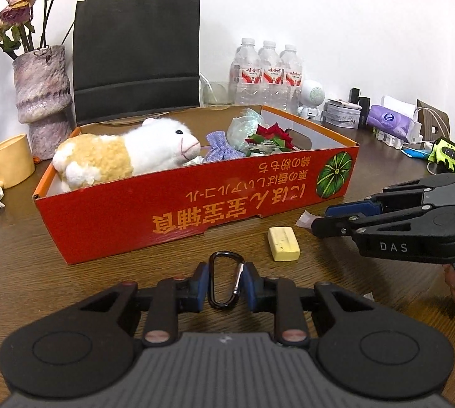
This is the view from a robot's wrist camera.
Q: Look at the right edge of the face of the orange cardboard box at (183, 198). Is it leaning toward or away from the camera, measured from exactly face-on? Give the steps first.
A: Normal (right, down, forward): x=0.41, y=0.57, z=-0.72
Result: Away from the camera
